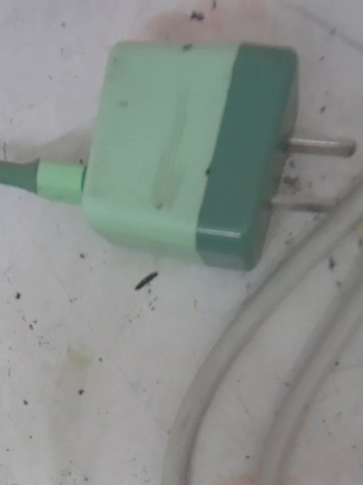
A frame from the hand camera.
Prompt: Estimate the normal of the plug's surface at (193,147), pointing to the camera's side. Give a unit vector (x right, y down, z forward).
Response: [-0.21, -0.28, -0.94]

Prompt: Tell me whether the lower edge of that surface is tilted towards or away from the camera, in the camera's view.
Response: Towards the camera.

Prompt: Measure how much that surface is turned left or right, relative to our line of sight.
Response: 12 deg left.

